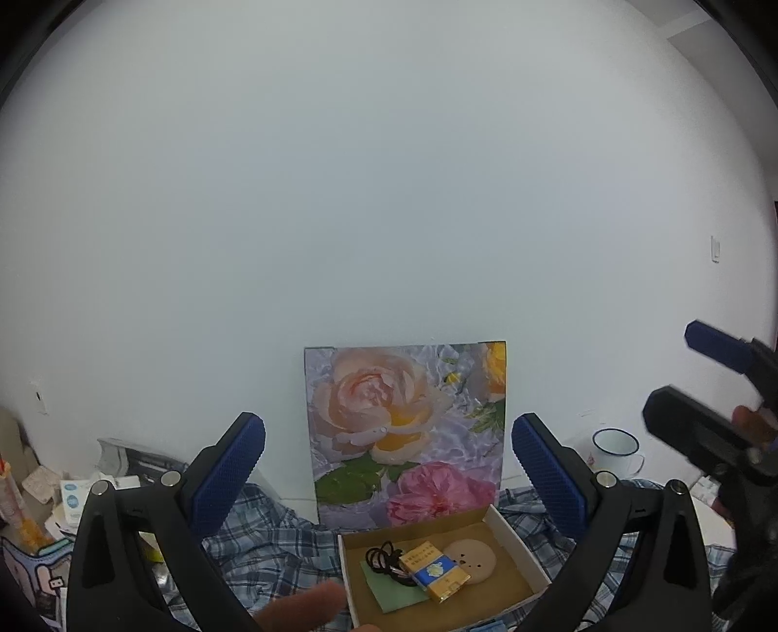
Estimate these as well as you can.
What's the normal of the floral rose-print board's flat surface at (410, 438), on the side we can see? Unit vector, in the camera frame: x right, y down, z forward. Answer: x=0.04, y=-0.10, z=-0.99
